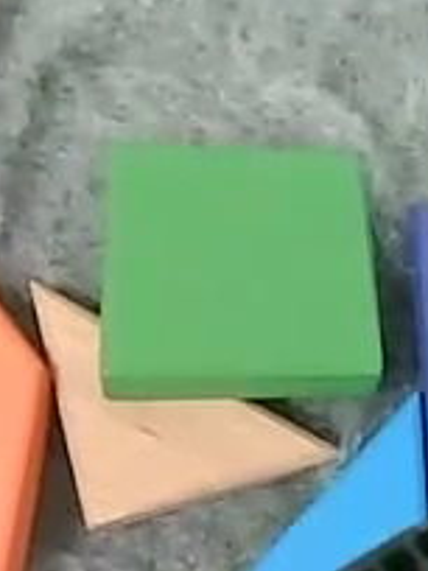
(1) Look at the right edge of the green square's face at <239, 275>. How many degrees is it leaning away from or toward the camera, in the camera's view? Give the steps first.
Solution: Normal (right, down, forward): [-0.04, -0.40, -0.91]
Result: 1 deg toward the camera
